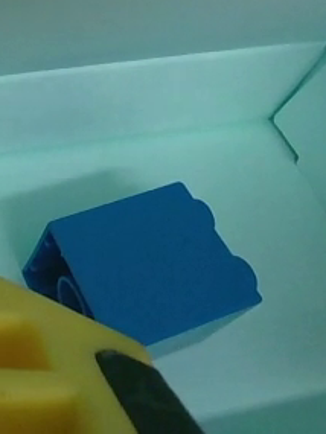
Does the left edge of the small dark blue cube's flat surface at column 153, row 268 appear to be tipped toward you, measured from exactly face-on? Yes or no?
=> Yes
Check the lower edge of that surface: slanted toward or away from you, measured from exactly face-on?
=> Toward
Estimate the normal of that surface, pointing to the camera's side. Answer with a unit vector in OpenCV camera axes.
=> (0.39, -0.42, -0.82)
